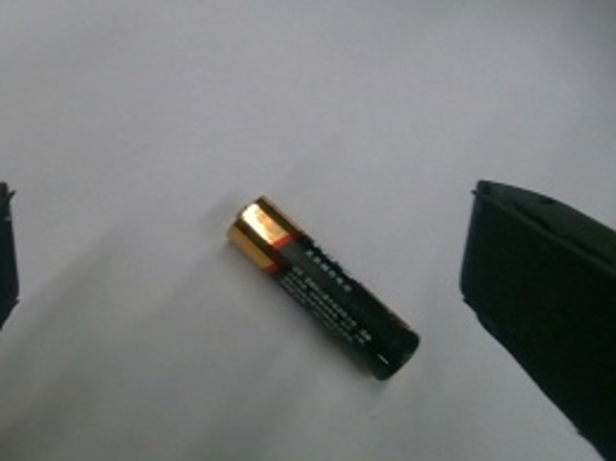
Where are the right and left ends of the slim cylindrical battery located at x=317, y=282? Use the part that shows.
x=403, y=363 and x=241, y=210
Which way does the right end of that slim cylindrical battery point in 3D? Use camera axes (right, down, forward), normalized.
(0.73, 0.68, -0.08)
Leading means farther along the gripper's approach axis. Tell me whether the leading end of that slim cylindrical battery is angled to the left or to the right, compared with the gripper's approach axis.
To the left
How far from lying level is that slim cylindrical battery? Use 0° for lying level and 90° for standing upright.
2°
